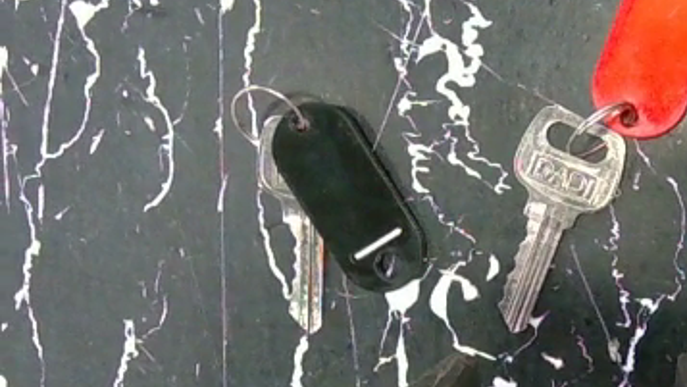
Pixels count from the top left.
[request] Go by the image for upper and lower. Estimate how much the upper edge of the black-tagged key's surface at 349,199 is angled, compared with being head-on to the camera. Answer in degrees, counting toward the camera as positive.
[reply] 6
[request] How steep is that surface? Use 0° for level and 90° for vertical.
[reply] 6°
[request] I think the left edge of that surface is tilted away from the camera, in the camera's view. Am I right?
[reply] yes
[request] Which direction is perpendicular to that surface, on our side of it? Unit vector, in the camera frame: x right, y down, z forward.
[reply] [-0.39, 0.09, -0.92]
